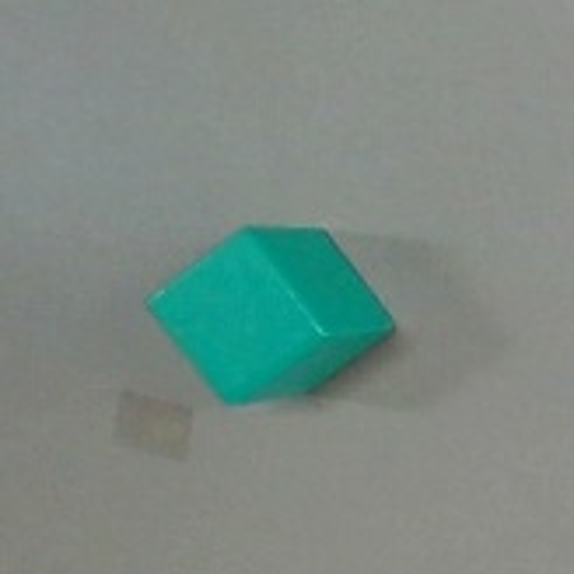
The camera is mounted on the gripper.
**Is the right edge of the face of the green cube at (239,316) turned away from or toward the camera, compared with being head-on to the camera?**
Toward the camera.

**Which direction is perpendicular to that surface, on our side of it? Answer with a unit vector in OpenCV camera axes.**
[-0.51, 0.06, -0.86]

